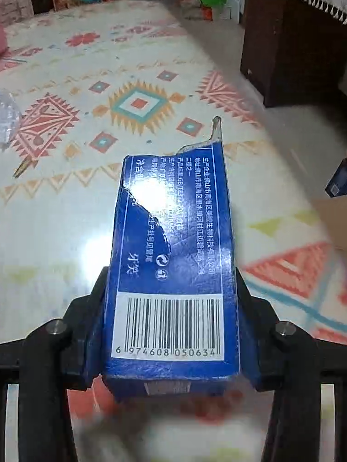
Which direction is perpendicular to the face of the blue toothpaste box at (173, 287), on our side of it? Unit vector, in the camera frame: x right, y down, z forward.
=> [-0.04, -0.52, -0.85]
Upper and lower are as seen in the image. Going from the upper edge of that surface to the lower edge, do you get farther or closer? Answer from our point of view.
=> closer
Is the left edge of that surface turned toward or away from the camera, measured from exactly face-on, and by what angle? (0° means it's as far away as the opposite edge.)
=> away by 2 deg
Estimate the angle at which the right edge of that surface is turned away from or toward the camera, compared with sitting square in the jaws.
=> toward by 3 deg
